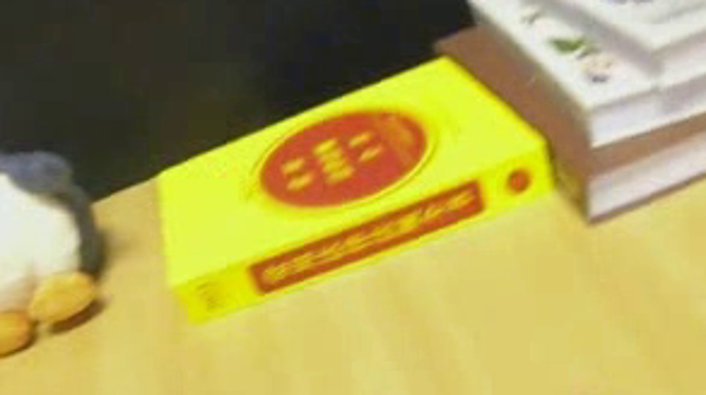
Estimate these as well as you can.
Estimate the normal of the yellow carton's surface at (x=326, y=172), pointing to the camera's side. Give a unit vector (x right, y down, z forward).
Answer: x=-0.28, y=-0.80, z=-0.53
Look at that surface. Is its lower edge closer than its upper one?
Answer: Yep
